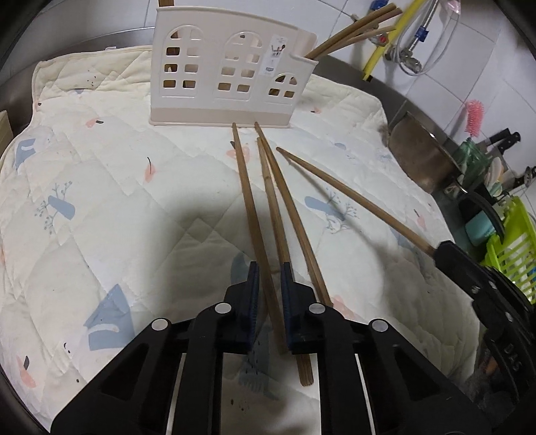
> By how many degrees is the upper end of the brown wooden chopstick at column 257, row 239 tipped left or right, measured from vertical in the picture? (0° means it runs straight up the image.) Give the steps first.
Ends: upper column 233, row 122; lower column 284, row 353
Result: 13° left.
